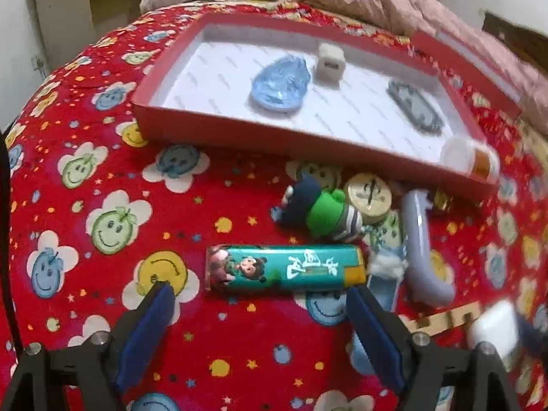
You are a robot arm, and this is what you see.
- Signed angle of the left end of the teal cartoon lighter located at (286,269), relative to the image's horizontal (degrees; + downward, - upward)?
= 0
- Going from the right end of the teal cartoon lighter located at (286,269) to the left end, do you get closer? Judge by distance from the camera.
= yep
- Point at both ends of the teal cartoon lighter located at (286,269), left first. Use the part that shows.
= (208,268) and (365,266)
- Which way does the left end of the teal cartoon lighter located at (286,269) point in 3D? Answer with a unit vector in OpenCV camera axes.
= x=-0.98, y=-0.04, z=-0.17
